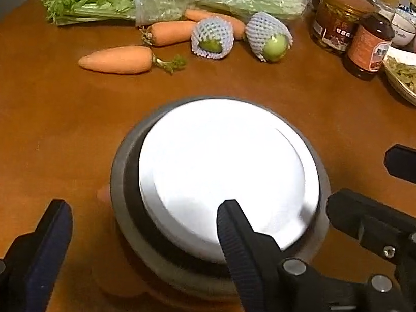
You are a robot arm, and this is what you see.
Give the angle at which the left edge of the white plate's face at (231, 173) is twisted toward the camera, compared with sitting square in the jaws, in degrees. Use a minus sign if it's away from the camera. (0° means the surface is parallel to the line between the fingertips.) -1
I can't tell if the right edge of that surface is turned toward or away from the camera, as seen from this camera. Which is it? Away
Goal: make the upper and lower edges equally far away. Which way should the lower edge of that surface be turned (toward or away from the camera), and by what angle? Turn it 32° away from the camera
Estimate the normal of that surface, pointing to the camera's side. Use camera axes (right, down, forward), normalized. [0.15, -0.56, -0.82]
